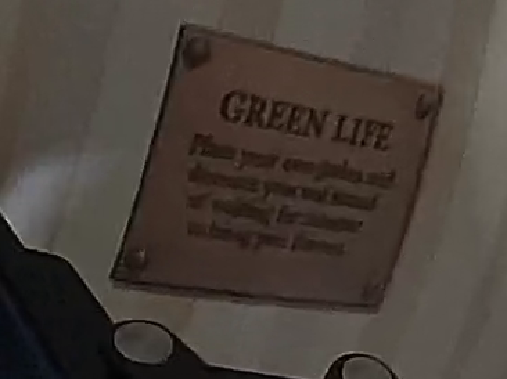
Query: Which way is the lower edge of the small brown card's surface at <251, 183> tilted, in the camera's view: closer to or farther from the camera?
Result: farther from the camera
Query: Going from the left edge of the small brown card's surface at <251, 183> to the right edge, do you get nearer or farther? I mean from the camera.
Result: farther
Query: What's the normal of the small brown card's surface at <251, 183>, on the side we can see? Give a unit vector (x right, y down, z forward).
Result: x=0.51, y=0.26, z=-0.82
